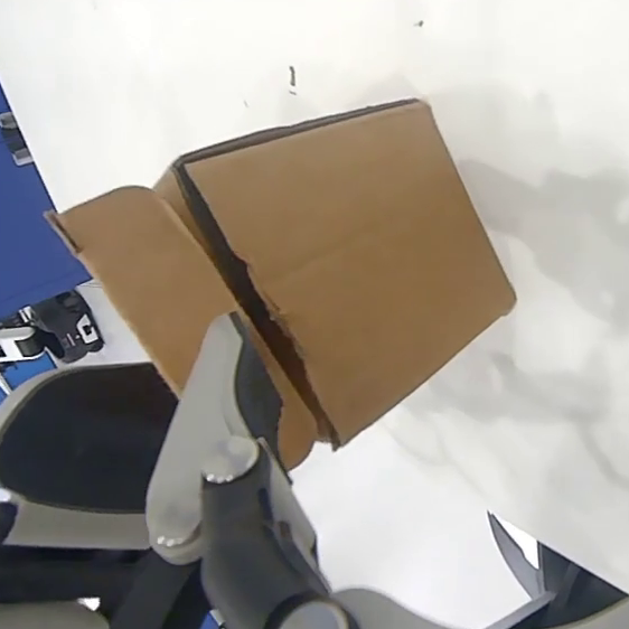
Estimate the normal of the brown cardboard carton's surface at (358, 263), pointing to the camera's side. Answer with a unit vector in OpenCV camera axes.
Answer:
x=0.42, y=-0.04, z=-0.91
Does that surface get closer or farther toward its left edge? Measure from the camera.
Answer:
Closer.
